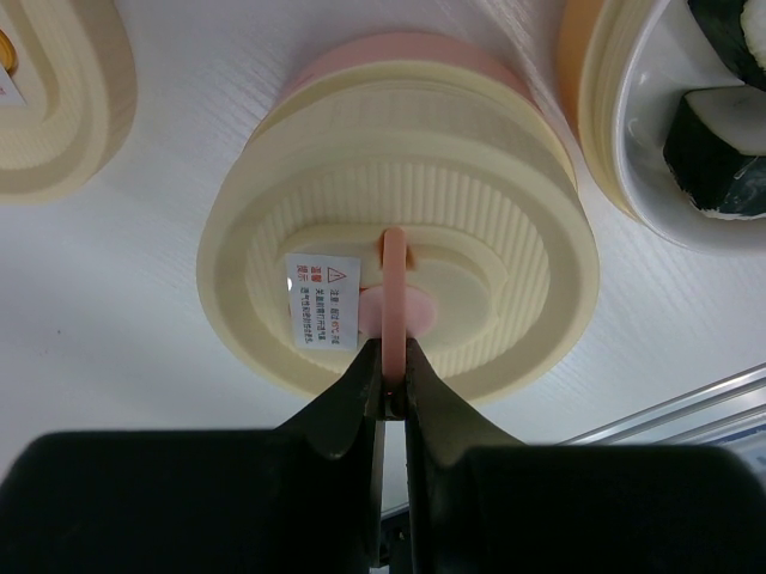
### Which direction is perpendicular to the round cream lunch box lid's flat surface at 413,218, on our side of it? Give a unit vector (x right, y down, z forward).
[-0.01, 0.69, -0.73]

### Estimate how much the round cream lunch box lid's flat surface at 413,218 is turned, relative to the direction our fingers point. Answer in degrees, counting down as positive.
-6

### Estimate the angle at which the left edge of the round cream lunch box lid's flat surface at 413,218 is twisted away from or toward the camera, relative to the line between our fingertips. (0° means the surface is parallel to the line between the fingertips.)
1° toward the camera

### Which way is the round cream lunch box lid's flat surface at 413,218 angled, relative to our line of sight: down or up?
down

